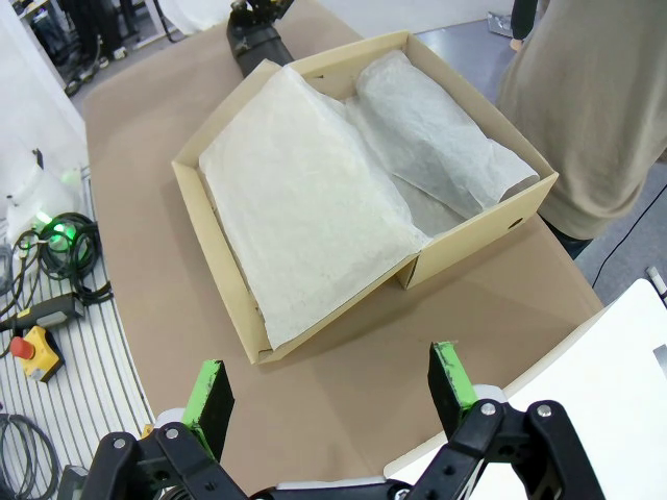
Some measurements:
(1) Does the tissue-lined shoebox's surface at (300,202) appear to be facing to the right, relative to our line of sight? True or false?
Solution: false
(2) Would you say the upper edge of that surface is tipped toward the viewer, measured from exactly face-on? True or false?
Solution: false
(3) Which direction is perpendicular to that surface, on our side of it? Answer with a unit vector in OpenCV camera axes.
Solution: x=-0.55, y=-0.08, z=-0.83
